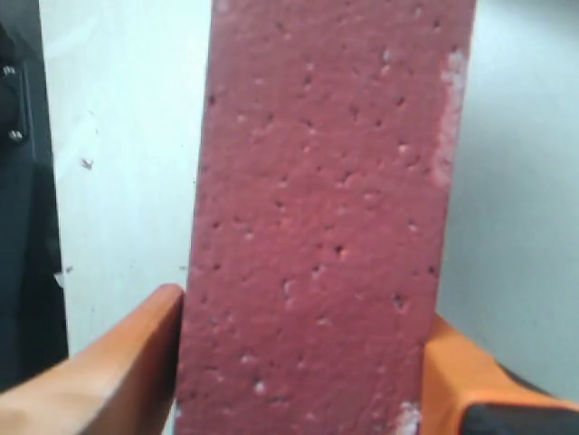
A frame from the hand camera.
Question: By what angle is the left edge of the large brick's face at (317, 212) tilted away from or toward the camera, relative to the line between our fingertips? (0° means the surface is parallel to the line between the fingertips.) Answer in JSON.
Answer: {"direction": "away", "degrees": 2}

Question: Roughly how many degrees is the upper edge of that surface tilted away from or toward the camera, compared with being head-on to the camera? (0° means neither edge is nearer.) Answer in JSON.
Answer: {"direction": "toward", "degrees": 4}

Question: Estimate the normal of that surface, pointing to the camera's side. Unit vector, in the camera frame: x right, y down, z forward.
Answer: x=-0.02, y=0.07, z=-1.00

